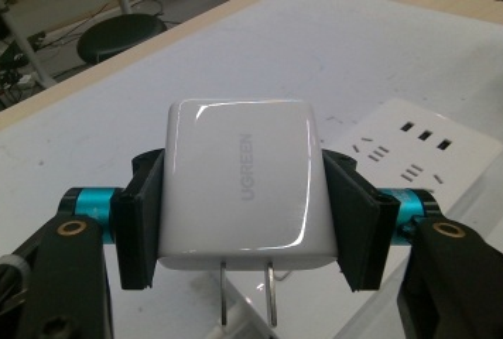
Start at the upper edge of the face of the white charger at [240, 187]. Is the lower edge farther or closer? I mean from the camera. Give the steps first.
Normal (right, down, forward): x=0.07, y=-0.43, z=-0.90
Result: closer
